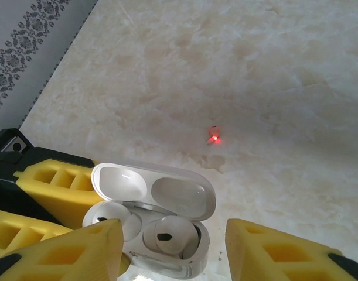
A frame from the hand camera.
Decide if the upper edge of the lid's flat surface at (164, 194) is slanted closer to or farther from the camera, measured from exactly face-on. Closer
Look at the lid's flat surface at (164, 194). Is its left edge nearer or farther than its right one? Farther
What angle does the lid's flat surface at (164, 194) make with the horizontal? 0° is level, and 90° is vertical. 40 degrees
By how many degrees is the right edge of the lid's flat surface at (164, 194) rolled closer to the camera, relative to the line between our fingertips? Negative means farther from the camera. 17
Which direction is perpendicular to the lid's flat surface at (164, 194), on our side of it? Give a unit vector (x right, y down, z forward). [-0.27, 0.32, -0.91]
